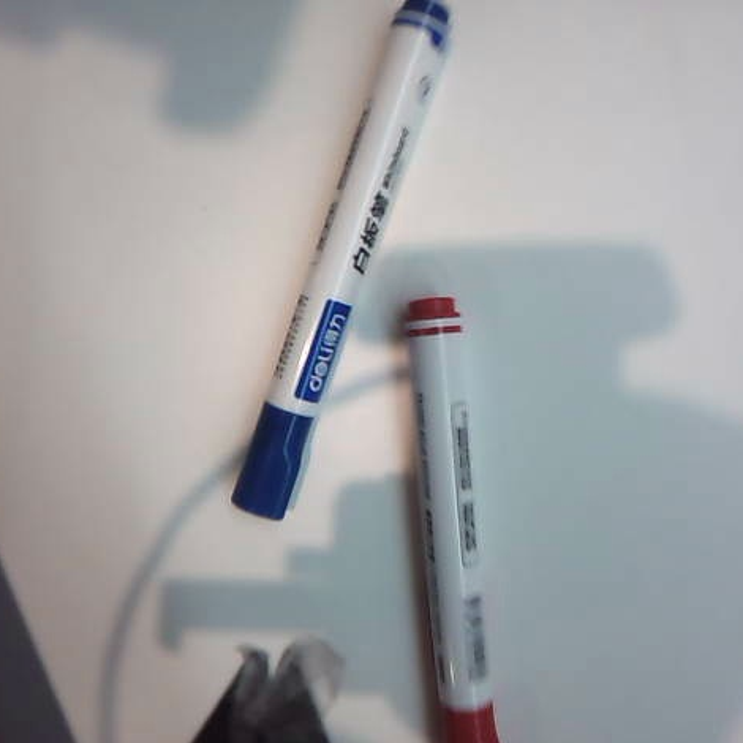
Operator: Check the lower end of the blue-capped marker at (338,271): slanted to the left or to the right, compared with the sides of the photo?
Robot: to the left
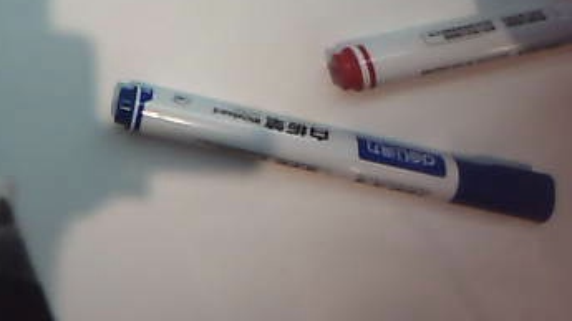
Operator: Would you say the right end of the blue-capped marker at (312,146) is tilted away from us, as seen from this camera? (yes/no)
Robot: yes
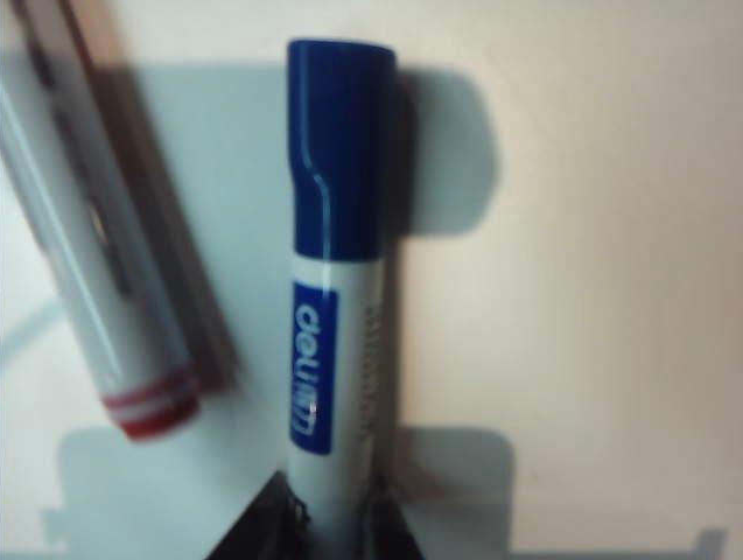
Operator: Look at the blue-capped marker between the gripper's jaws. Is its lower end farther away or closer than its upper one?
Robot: farther away
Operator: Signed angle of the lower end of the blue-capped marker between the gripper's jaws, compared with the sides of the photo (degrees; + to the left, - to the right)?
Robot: 3
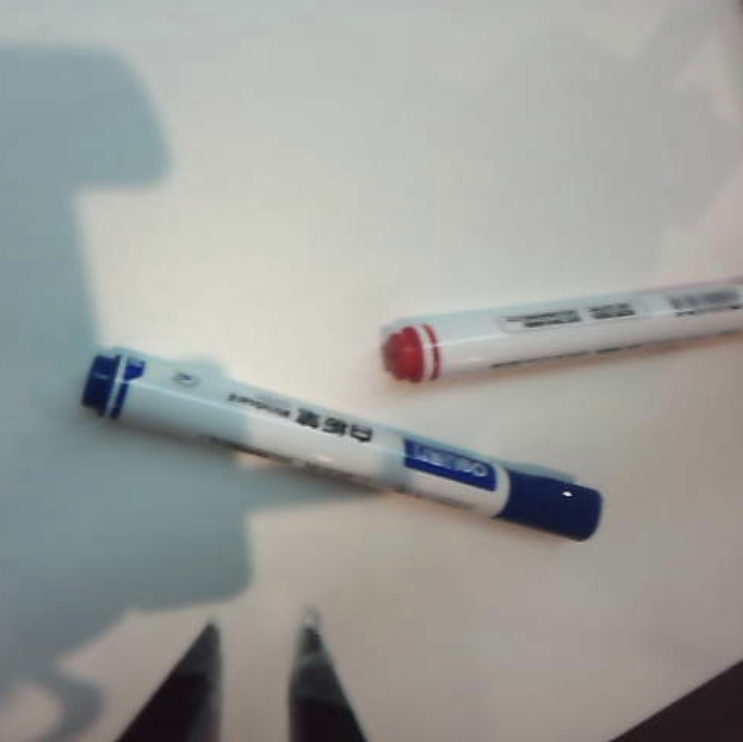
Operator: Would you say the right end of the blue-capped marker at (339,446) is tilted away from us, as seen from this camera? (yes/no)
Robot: yes
